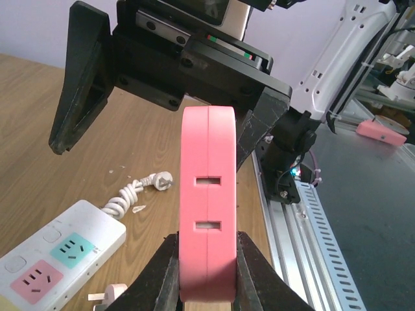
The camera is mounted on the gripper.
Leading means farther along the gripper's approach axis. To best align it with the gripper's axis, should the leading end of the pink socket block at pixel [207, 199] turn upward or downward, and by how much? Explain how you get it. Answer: Ends: upper [209, 106]; lower [205, 302]
Axis, lower to upper (right, down, forward): (0.02, -0.99, 0.12)
Fingers: (0.00, -0.42, 0.91)
Result: Turn it 58 deg down
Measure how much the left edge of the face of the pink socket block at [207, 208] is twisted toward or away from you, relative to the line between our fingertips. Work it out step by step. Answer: Normal (right, down, forward): (0.01, -0.11, -0.99)
Line between the fingertips: (1.00, -0.01, 0.00)
Result: 1 deg toward
